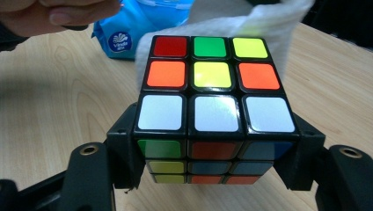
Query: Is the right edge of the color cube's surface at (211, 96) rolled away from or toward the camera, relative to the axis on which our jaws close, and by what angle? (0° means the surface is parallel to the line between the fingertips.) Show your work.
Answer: Normal (right, down, forward): (0.02, -0.53, -0.85)
Line between the fingertips: (1.00, 0.01, 0.01)
Result: 0°
